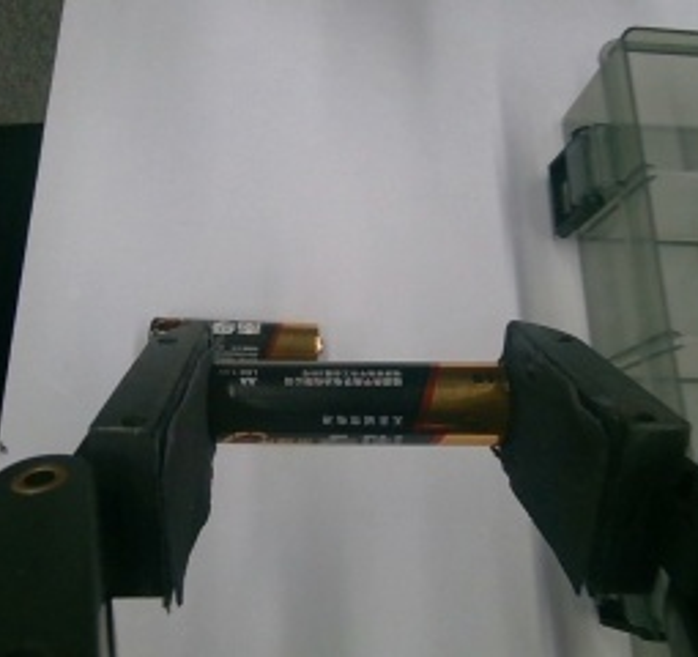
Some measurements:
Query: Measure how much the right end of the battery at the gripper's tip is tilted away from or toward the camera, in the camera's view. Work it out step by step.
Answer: Ends: right [507, 402]; left [208, 400]
Axis, left to right (right, down, forward): (1.00, 0.01, 0.08)
Result: Away from the camera by 5°
